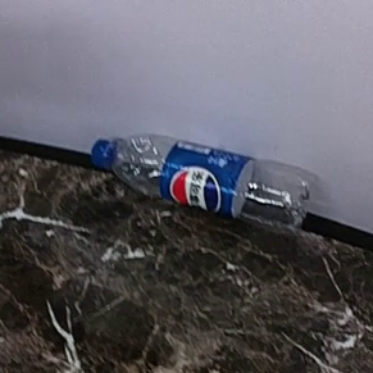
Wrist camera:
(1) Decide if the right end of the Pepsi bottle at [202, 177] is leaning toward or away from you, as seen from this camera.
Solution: toward me
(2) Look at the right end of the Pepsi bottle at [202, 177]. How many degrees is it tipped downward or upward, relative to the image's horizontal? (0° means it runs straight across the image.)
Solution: 15° downward
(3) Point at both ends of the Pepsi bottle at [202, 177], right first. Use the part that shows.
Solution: [312, 209] and [92, 151]
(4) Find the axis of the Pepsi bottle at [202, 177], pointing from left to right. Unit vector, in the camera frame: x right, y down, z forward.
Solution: [0.90, 0.25, -0.35]
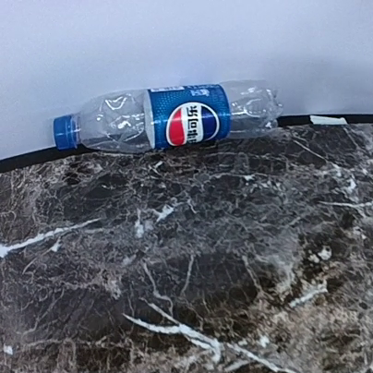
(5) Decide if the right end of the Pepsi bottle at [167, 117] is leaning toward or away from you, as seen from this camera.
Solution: away from me
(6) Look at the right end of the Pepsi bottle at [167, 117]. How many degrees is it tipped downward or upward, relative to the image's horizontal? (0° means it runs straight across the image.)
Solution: 7° upward
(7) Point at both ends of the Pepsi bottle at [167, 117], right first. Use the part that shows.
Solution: [281, 108] and [54, 136]
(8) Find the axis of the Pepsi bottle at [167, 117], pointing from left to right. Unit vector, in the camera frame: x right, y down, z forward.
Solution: [0.97, -0.16, 0.19]
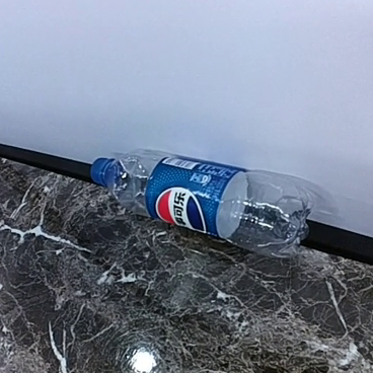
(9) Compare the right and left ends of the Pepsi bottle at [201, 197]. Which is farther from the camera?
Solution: the left end
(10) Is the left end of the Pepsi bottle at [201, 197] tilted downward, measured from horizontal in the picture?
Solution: no
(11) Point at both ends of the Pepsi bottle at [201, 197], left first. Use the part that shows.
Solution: [91, 169] and [311, 227]
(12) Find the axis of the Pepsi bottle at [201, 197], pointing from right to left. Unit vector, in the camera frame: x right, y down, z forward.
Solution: [-0.83, -0.21, 0.52]
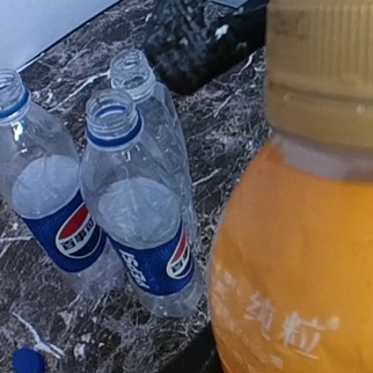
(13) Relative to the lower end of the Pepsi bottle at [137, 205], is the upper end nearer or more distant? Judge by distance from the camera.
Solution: nearer
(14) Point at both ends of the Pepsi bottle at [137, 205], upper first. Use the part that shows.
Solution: [102, 91] and [186, 315]
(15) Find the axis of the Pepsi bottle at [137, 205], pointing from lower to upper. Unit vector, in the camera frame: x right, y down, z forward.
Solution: [-0.16, -0.70, -0.70]
